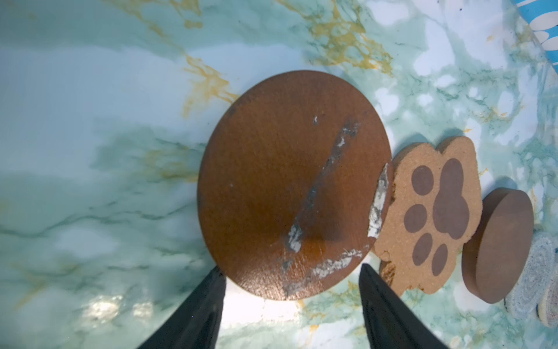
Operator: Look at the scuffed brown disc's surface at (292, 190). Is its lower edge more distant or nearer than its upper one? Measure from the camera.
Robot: more distant
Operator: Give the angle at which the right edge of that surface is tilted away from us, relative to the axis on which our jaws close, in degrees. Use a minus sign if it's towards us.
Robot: 21
